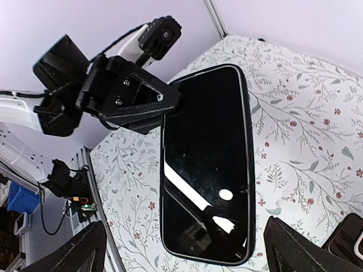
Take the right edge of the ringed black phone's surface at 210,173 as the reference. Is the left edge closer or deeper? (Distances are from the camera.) Deeper
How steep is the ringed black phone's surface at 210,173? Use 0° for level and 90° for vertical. 21°
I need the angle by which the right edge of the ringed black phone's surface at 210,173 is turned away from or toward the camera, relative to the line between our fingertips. 33° toward
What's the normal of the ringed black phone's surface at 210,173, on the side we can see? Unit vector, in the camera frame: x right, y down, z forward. [-0.56, -0.21, -0.80]
